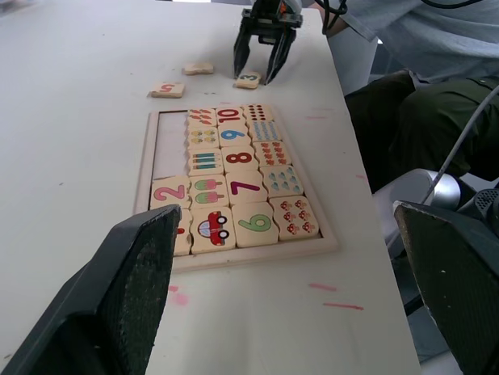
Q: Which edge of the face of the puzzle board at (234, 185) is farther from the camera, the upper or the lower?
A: Upper.
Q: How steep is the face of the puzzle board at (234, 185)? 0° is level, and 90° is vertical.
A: 2°.
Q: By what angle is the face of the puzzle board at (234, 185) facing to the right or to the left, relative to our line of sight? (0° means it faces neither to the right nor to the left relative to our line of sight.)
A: Left by 2°.
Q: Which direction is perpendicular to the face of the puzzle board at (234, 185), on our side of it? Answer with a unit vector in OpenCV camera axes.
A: x=0.00, y=-0.75, z=-0.66
